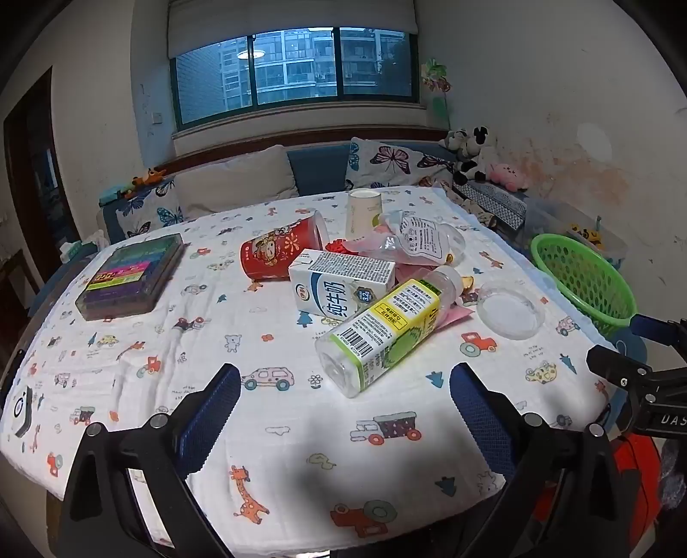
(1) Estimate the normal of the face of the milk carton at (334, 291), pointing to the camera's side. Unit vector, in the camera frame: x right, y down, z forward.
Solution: x=-0.37, y=0.56, z=-0.74
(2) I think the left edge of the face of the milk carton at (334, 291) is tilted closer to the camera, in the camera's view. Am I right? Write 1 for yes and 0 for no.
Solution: 0
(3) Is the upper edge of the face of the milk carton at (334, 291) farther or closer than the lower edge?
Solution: Closer
